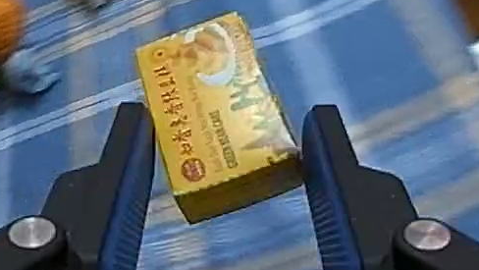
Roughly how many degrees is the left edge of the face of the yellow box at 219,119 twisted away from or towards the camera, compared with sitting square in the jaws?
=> 10 deg away
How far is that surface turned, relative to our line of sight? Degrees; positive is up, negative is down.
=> 34
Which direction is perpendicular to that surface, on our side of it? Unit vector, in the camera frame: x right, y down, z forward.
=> x=-0.15, y=-0.52, z=-0.84
